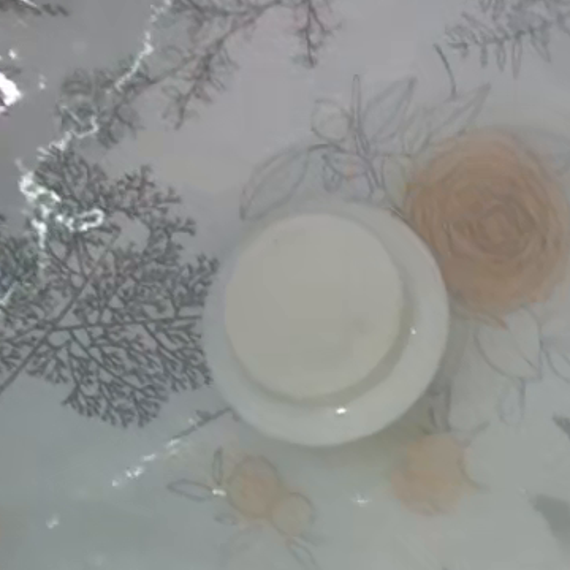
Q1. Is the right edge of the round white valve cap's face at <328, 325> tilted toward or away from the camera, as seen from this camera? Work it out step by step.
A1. Normal (right, down, forward): [-0.23, -0.37, -0.90]
Result: Toward the camera.

